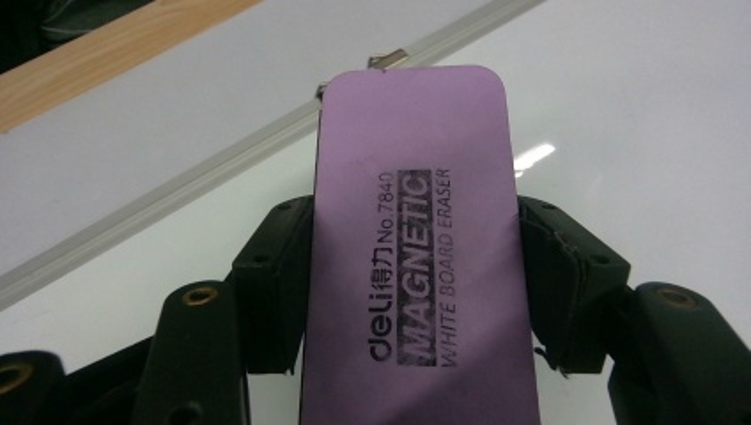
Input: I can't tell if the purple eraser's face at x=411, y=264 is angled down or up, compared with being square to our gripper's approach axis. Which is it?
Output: Up
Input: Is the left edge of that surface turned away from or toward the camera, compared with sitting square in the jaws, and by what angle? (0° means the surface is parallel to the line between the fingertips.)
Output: 5 deg away
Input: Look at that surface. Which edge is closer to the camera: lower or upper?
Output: Lower
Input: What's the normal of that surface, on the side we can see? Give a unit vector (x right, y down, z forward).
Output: (-0.08, -0.33, -0.94)
